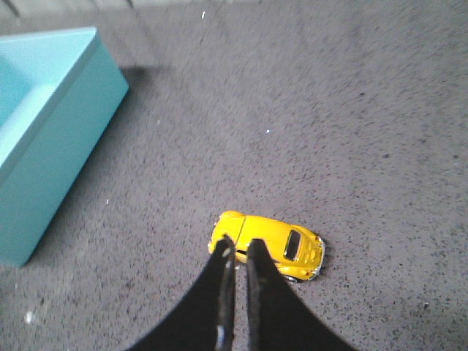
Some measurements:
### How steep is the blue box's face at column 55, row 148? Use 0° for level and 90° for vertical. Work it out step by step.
Normal (right, down, forward): [0.95, 0.14, -0.29]
Up: [-0.30, -0.53, -0.79]
Result: 83°

